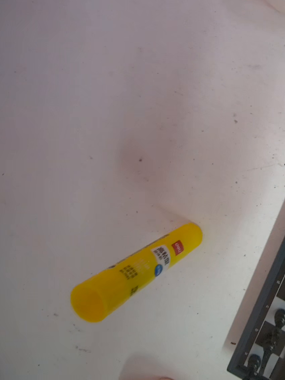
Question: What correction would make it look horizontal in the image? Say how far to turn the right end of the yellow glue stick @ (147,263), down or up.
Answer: Turn it down by 34°.

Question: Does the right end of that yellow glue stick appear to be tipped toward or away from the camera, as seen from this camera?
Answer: Away.

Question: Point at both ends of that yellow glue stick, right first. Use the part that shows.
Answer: (200,228) and (75,312)

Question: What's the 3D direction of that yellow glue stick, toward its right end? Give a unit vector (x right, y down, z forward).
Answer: (0.71, -0.24, 0.67)

